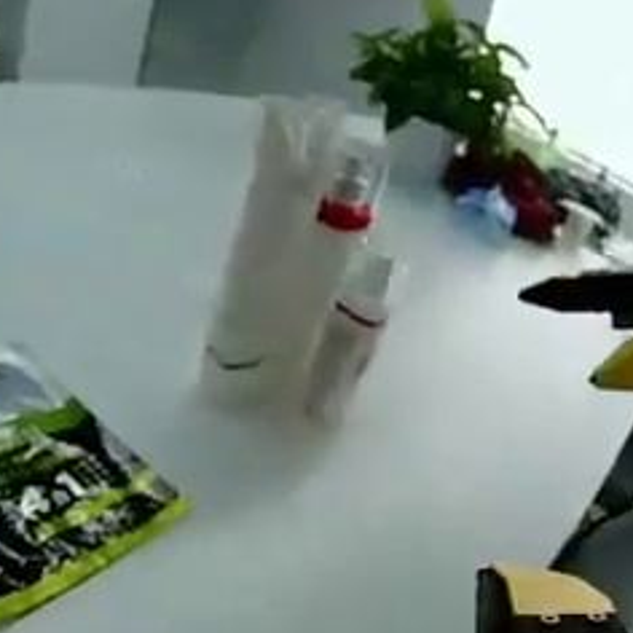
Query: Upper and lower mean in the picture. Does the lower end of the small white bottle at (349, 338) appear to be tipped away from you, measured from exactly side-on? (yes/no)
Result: yes
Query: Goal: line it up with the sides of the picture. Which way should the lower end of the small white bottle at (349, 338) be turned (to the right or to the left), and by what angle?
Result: turn it right by 22°
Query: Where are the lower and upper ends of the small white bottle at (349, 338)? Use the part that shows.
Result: (314, 421) and (381, 254)
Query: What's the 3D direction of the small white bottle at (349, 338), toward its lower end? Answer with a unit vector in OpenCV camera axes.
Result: x=-0.32, y=0.86, z=0.40
